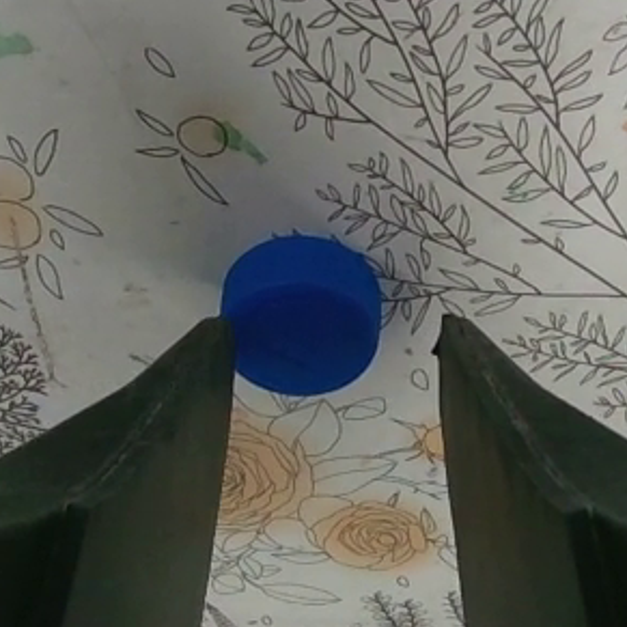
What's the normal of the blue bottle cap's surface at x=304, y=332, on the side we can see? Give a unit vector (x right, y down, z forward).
x=-0.04, y=0.63, z=-0.78
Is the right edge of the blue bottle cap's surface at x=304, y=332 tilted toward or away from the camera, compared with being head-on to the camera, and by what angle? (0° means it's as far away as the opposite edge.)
3° toward the camera
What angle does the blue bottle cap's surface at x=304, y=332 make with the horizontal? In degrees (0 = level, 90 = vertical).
2°
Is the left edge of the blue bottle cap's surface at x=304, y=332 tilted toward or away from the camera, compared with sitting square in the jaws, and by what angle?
0°
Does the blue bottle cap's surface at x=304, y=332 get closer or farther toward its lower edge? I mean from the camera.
farther
